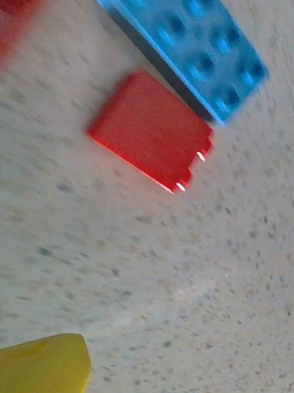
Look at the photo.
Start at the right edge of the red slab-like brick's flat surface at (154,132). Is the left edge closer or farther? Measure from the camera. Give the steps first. Normal (right, down, forward): [0.25, 0.16, -0.95]
Result: Closer.
